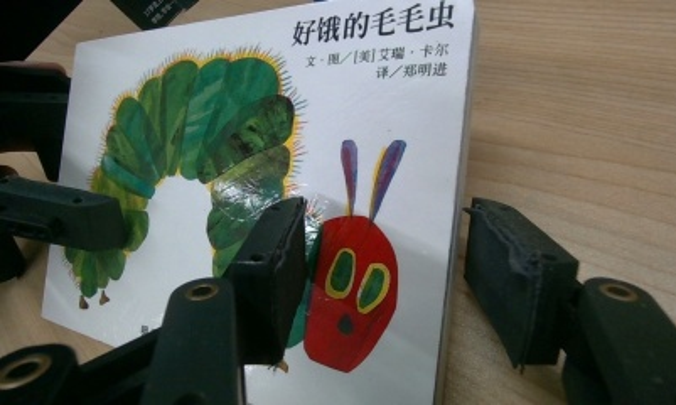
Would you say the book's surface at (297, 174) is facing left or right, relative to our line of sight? left
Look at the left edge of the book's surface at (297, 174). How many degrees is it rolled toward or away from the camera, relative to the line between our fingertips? away from the camera by 23 degrees
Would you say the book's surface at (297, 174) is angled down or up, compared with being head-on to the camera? up
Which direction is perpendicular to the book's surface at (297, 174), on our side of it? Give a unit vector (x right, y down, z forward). (-0.43, -0.12, -0.90)
